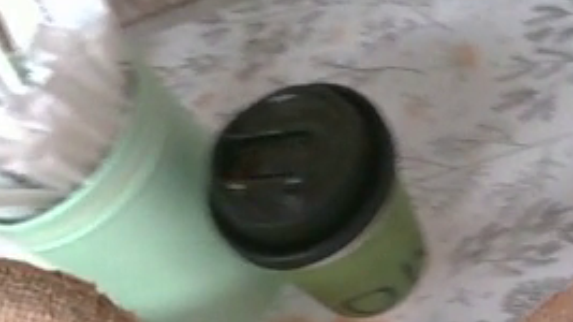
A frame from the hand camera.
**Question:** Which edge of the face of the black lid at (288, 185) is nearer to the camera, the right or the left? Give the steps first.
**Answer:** Normal (right, down, forward): [-0.38, -0.53, -0.76]
Result: the right edge

